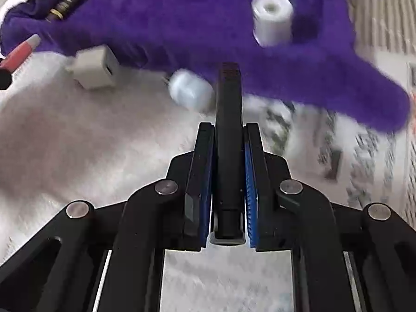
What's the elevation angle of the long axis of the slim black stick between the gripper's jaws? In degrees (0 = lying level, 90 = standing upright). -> 6 degrees
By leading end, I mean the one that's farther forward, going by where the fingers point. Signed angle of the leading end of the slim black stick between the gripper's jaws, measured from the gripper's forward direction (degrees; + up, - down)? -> 40
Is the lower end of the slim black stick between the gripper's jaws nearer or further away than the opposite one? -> nearer
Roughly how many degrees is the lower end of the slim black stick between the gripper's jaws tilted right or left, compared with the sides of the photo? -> 0 degrees
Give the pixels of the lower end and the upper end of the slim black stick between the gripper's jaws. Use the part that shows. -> (x=229, y=245) and (x=229, y=64)
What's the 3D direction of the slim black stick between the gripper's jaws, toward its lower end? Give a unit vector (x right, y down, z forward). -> x=-0.03, y=0.96, z=-0.27
